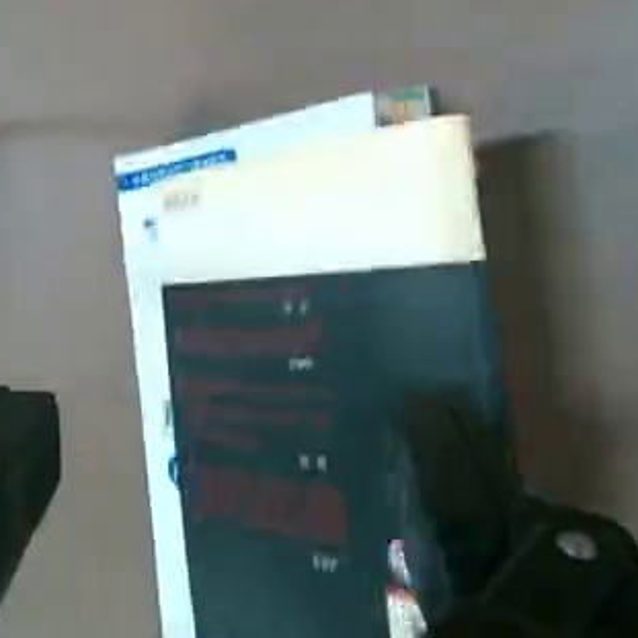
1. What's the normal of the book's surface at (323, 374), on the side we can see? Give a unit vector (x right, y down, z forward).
(-0.65, 0.12, -0.75)
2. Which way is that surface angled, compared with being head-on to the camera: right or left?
Left
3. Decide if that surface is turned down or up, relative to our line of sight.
Down
